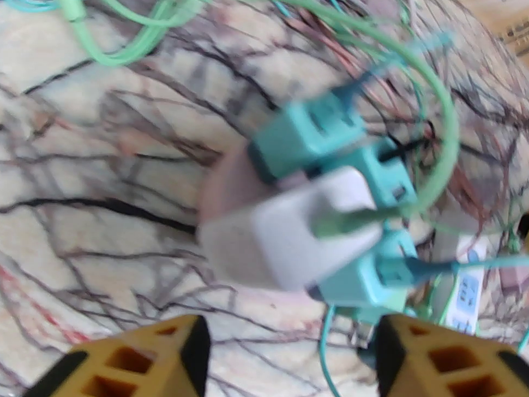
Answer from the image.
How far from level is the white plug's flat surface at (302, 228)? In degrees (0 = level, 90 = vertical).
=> 2 degrees
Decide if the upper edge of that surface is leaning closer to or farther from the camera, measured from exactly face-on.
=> farther from the camera
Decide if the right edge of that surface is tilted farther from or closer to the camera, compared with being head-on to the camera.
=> farther from the camera
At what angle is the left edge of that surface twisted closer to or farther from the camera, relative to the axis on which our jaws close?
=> 28 degrees closer to the camera
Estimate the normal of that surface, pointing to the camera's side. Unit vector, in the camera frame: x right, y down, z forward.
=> x=0.45, y=-0.19, z=-0.87
